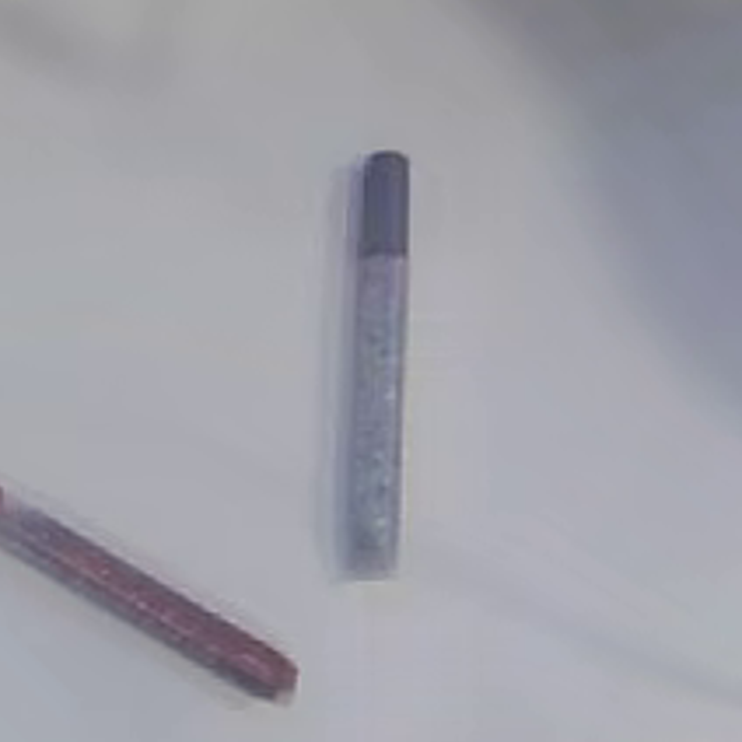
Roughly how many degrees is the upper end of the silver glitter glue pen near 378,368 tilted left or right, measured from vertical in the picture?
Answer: 2° right.
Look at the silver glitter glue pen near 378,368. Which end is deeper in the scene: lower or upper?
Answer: The upper end.
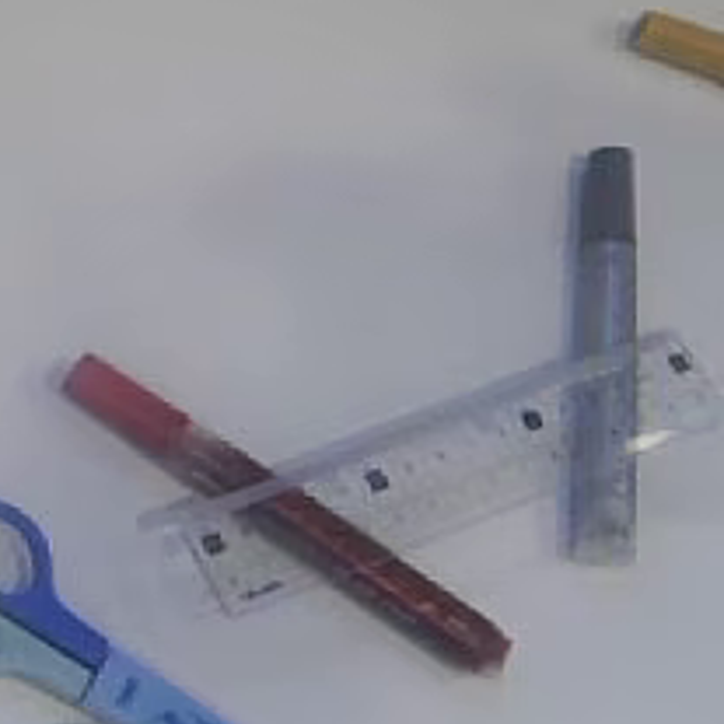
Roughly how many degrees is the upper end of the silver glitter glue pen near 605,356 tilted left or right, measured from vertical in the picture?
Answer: 0°.
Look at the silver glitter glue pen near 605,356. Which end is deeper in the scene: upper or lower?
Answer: The upper end.
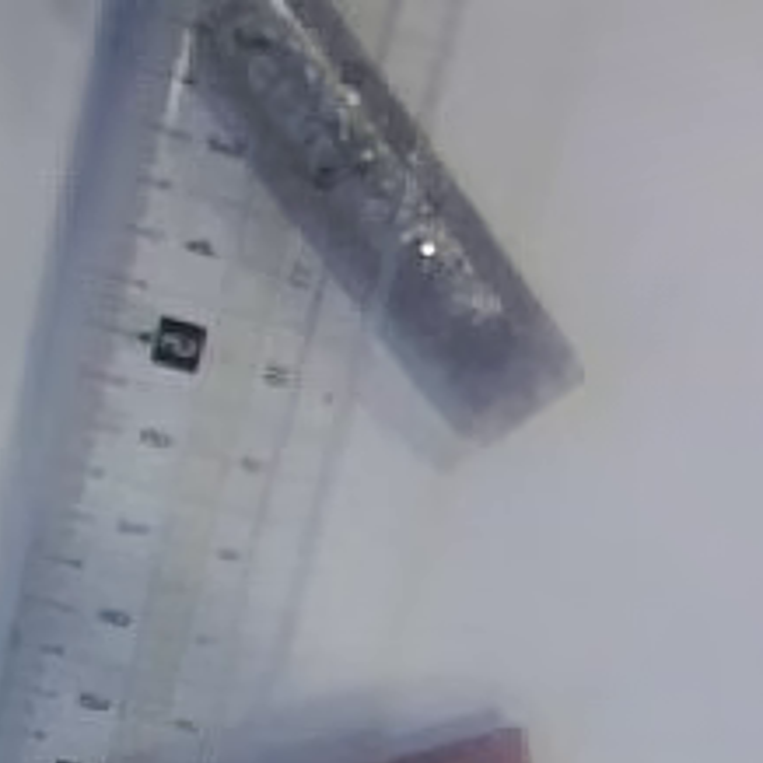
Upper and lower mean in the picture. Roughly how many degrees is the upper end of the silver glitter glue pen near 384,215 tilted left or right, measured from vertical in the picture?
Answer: 38° left.
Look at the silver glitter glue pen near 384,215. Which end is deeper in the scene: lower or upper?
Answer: The lower end.
